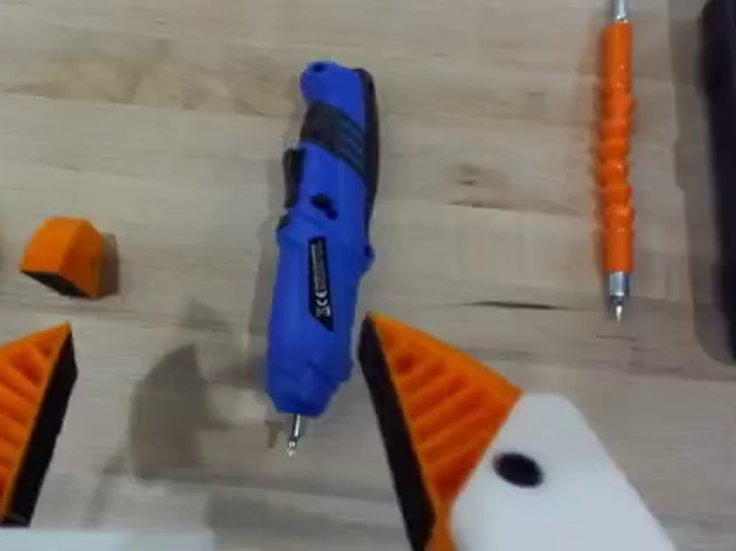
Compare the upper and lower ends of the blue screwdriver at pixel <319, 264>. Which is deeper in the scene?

the upper end

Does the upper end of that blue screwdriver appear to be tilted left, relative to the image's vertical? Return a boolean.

false

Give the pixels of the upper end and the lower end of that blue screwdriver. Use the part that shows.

<348, 62> and <291, 455>

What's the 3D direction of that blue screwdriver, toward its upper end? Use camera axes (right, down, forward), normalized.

x=0.11, y=-0.96, z=0.26

